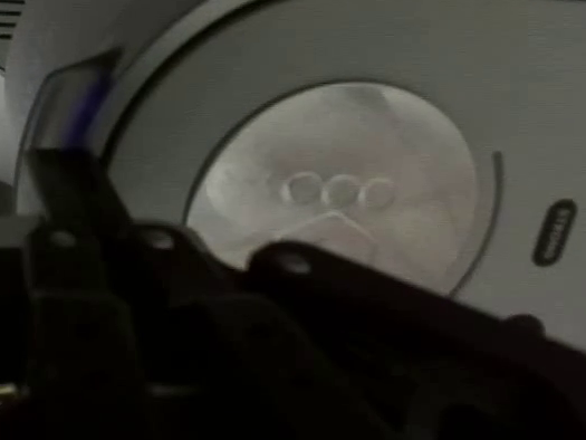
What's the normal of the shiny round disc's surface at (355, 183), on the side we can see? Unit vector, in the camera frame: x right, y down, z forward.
x=0.35, y=0.37, z=-0.86
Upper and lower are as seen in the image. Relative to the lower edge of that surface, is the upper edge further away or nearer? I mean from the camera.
nearer
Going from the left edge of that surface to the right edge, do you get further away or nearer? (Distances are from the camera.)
further away
